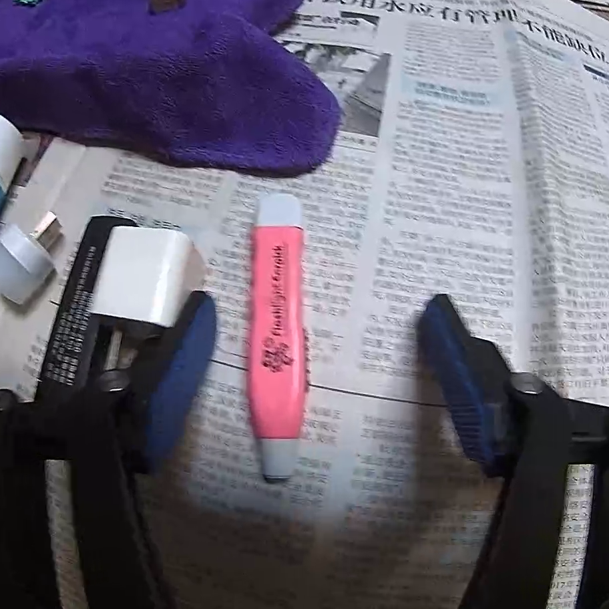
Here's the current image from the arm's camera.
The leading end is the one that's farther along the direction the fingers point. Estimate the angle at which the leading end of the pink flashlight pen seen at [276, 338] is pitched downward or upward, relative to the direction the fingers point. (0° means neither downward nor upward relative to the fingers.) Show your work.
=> Ends: upper [278, 193]; lower [277, 481]
Axis, lower to upper (right, down, forward): (-0.01, -0.96, 0.28)
Fingers: (0.03, -0.50, 0.87)
Result: Up by 44 degrees
